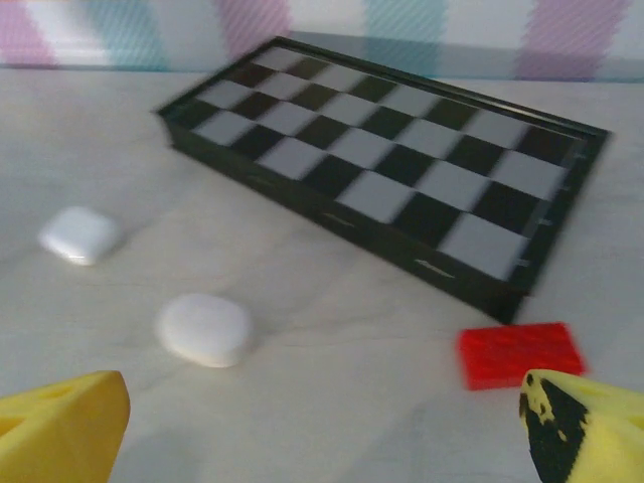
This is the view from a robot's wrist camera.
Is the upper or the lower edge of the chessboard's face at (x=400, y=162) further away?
upper

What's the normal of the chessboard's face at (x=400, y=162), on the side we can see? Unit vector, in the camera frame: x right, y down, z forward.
x=-0.07, y=-0.62, z=-0.78

